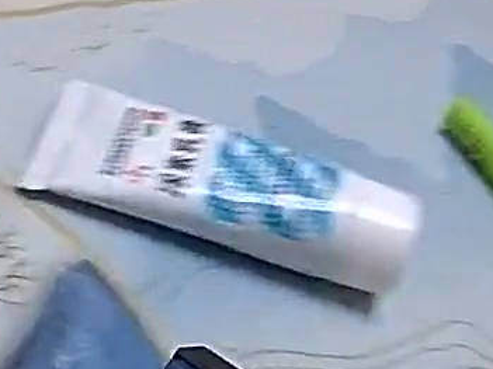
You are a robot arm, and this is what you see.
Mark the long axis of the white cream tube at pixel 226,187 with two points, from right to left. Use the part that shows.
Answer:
410,257 and 39,118
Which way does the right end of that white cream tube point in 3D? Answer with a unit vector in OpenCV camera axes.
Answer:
x=0.94, y=0.34, z=-0.05
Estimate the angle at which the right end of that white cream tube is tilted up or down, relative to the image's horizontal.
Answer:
20 degrees down.
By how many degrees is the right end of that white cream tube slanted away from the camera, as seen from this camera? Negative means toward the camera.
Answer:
-4
